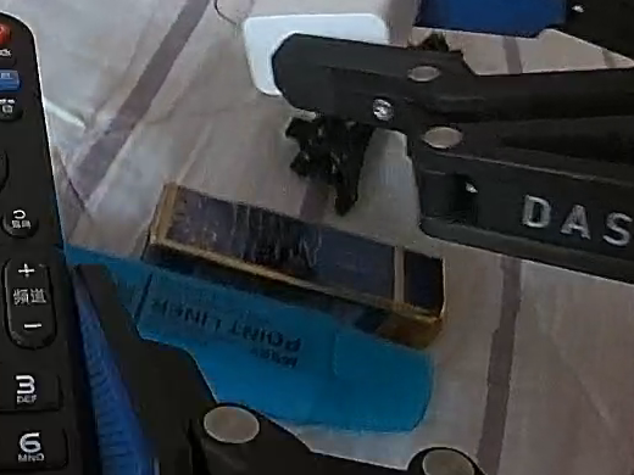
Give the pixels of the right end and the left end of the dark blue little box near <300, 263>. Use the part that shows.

<447, 306> and <152, 218>

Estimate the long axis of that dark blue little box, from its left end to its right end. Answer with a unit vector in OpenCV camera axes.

[0.93, 0.28, 0.24]

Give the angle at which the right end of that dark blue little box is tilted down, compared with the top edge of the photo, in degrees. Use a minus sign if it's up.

17

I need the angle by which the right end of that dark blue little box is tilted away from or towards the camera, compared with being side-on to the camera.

14 deg away from the camera.

